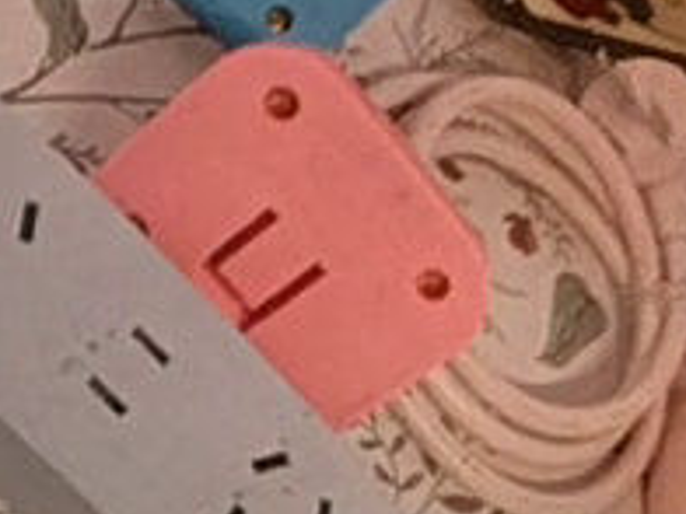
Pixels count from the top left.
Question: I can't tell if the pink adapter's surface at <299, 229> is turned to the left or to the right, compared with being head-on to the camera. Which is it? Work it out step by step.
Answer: Normal (right, down, forward): (-0.11, 0.25, -0.96)
Result: to the left

